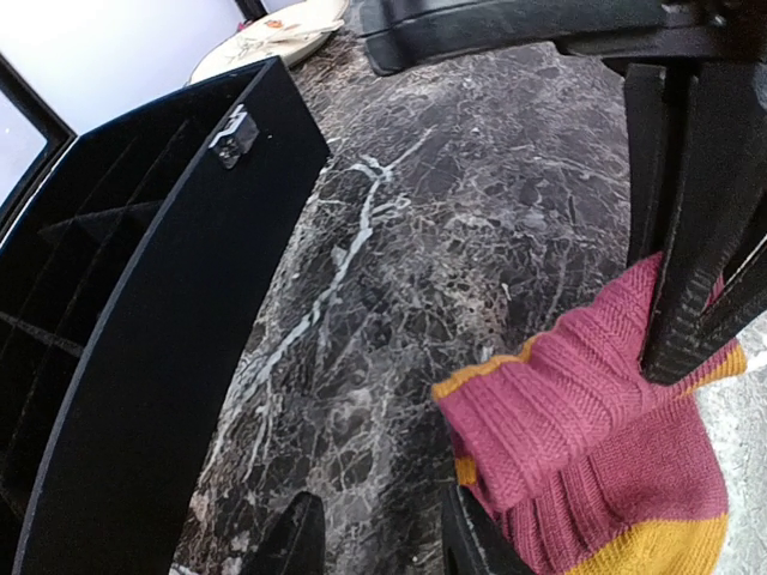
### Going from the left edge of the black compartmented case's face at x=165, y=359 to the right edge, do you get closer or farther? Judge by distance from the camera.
Farther

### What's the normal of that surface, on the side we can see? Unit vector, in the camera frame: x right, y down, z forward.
x=0.93, y=0.05, z=-0.37

